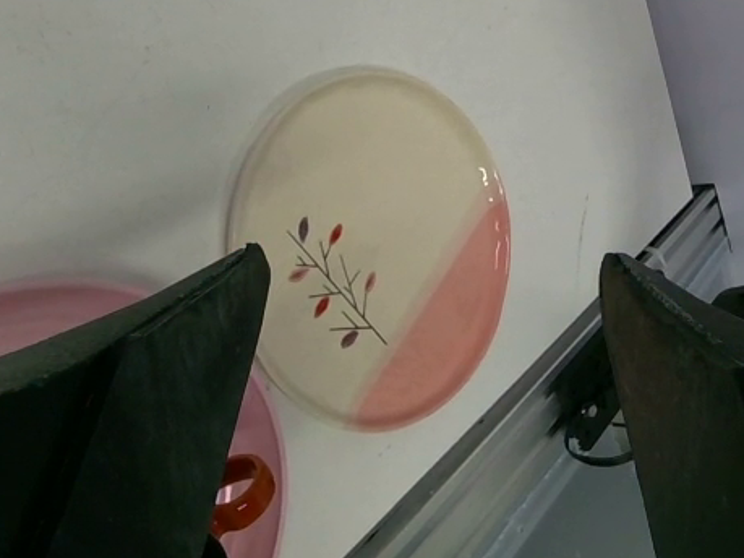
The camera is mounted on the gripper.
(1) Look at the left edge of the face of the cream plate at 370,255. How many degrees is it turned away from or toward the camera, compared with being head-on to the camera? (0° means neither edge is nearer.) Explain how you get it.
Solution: Normal (right, down, forward): [0.62, 0.02, -0.79]
Result: Toward by 38 deg
